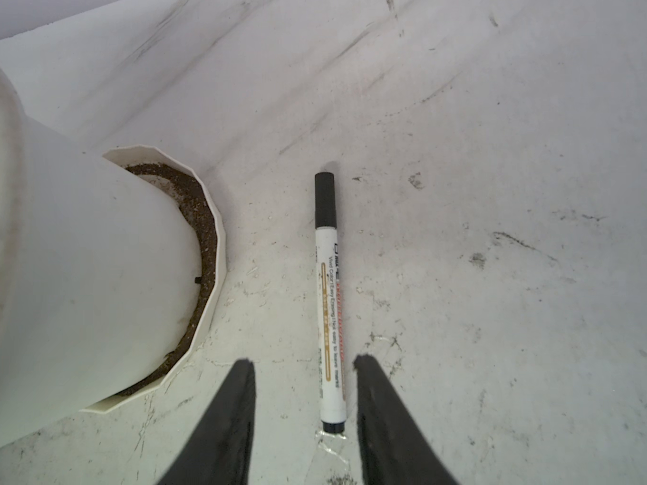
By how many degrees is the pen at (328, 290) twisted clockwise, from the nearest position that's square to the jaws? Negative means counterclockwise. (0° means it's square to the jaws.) -1
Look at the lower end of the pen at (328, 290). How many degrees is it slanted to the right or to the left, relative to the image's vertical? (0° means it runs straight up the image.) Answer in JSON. {"direction": "right", "degrees": 2}
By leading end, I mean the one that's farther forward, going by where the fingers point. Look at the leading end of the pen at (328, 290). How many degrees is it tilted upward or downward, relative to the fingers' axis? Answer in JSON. {"direction": "up", "degrees": 48}
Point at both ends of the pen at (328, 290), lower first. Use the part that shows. (333, 435) and (323, 172)
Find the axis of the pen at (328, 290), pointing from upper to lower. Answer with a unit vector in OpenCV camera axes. (0.04, 0.99, -0.11)
